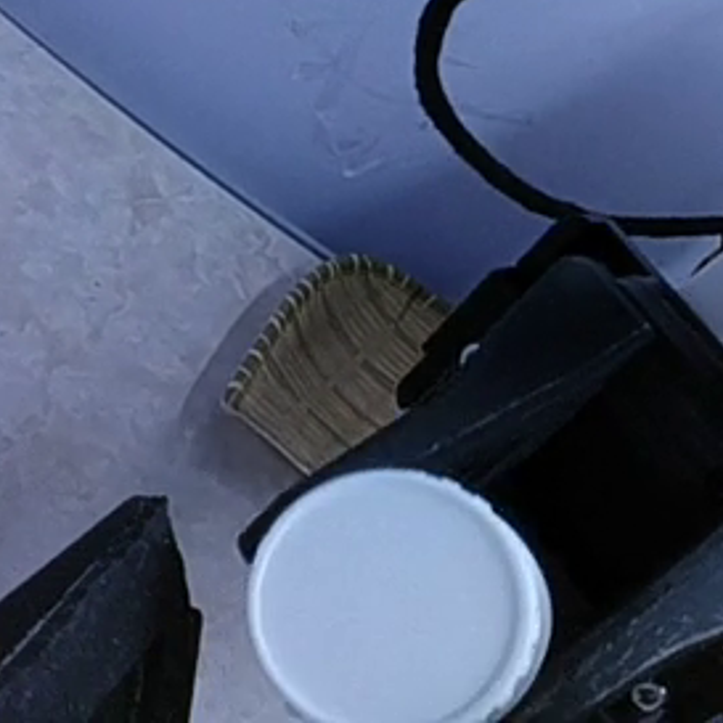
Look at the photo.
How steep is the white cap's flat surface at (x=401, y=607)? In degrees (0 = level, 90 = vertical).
54°
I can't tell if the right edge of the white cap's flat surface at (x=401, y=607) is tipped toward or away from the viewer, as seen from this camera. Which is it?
Toward the viewer
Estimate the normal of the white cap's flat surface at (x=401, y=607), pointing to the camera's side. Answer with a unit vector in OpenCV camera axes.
(-0.26, -0.24, -0.94)
